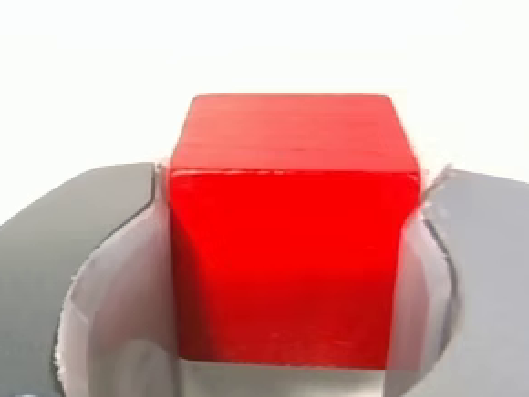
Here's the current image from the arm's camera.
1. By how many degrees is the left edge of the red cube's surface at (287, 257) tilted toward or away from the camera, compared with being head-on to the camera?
away by 3°
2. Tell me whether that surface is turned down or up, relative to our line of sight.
down
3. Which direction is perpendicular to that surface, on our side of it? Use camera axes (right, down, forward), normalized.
x=-0.08, y=0.42, z=-0.90
